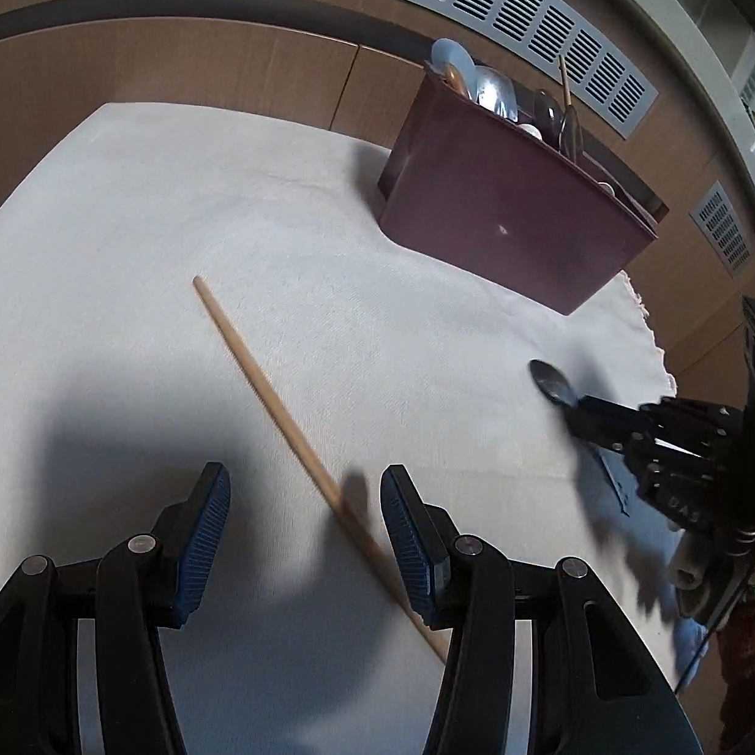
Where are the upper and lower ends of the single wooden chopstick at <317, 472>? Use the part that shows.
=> <195, 276> and <446, 659>
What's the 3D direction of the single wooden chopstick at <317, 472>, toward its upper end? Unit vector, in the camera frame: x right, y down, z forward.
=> x=-0.58, y=-0.80, z=0.15
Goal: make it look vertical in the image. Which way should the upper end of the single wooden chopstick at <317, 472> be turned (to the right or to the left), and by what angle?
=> turn it 33° to the right
